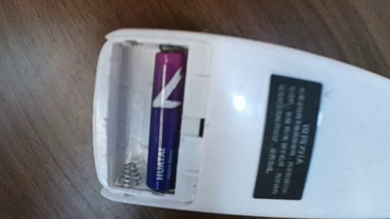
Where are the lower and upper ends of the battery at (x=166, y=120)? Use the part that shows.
(x=162, y=191) and (x=170, y=50)

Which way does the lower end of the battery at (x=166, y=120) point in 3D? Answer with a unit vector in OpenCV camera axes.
[-0.08, 0.99, 0.08]

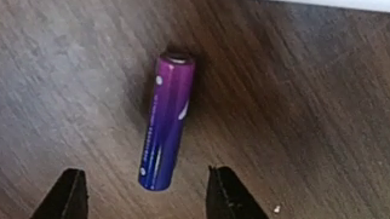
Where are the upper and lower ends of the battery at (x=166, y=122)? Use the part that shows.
(x=176, y=53) and (x=154, y=191)

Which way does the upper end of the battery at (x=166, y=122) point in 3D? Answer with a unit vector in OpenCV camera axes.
[0.15, -0.87, -0.46]

